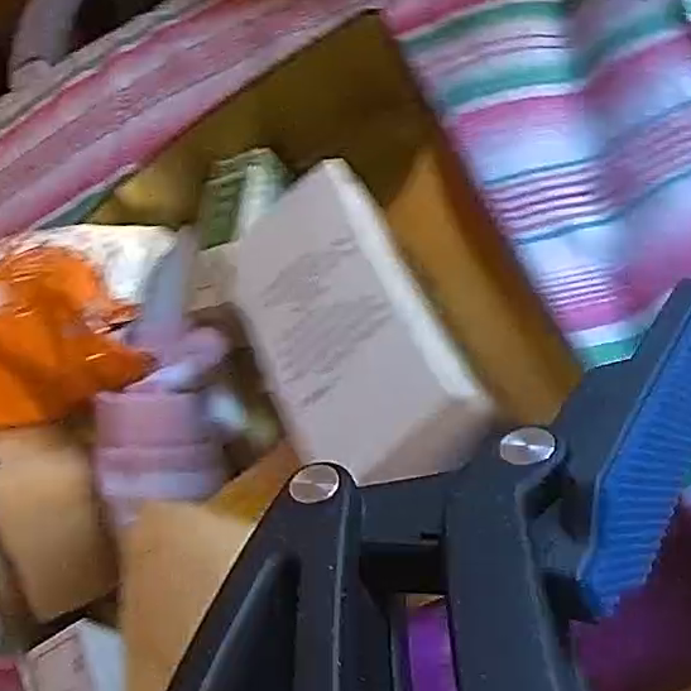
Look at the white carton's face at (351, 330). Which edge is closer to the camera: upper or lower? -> Lower
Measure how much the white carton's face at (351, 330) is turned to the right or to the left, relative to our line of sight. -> 36° left
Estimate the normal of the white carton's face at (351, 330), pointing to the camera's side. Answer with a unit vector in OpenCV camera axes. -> (-0.55, -0.37, -0.75)
